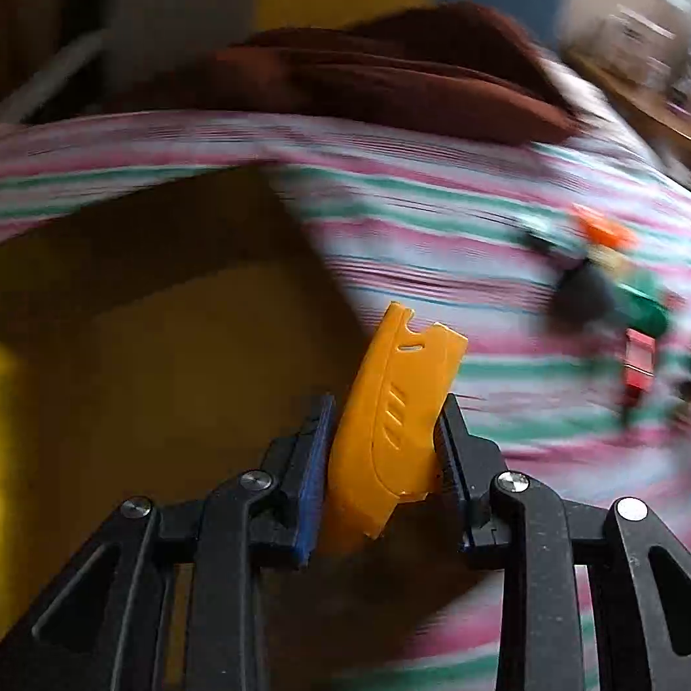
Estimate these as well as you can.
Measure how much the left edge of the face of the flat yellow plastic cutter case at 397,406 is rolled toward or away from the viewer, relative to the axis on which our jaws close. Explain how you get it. Normal (right, down, forward): x=0.05, y=-0.46, z=-0.88
Line between the fingertips: x=1.00, y=0.01, z=-0.07
Result: 6° toward the viewer
